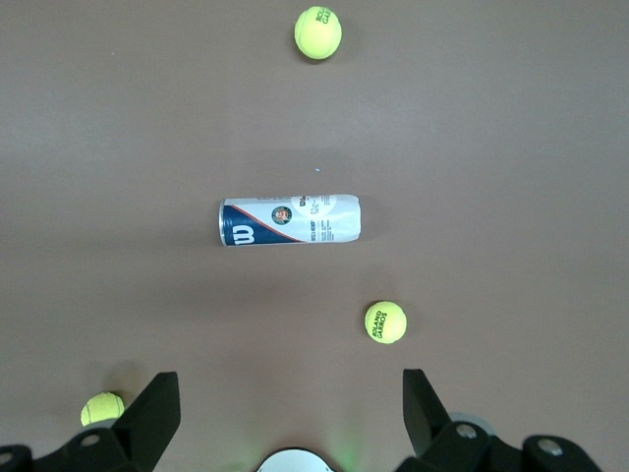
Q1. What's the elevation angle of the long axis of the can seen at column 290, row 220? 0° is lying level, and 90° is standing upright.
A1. 2 degrees

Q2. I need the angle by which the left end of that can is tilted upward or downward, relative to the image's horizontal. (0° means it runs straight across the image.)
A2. 1 degree down

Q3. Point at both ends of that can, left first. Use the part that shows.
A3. column 219, row 222 and column 360, row 219

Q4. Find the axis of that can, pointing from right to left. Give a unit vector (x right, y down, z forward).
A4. x=-1.00, y=0.02, z=-0.03

